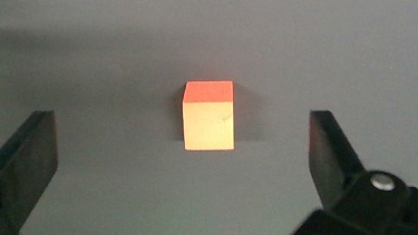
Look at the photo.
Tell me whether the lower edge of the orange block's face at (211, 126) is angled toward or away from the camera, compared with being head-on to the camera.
Away.
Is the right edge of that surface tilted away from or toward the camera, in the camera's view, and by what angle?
Toward by 4°.
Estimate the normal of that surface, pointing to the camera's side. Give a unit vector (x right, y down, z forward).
(-0.06, 0.48, -0.87)
